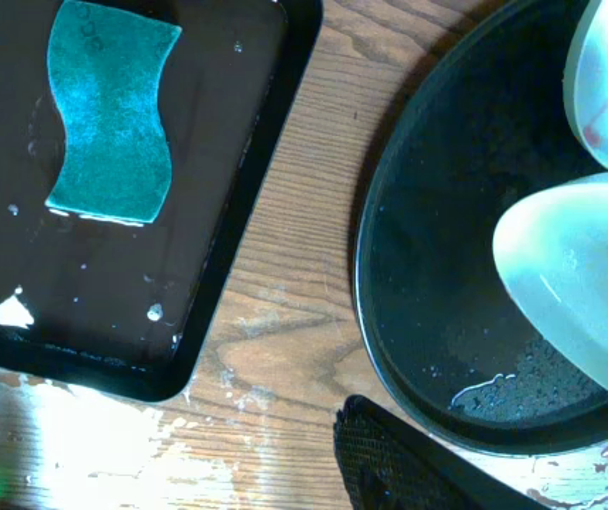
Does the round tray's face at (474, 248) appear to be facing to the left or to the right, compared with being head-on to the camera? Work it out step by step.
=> Normal (right, down, forward): [0.41, 0.24, -0.88]
Result: to the right
